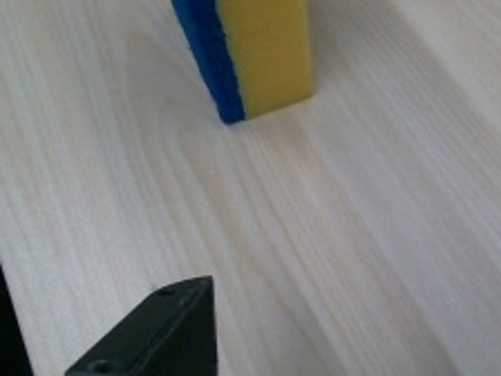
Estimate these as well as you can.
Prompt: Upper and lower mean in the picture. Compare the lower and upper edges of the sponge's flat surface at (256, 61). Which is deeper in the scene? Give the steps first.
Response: Normal (right, down, forward): (0.29, 0.76, -0.57)
Result: Lower

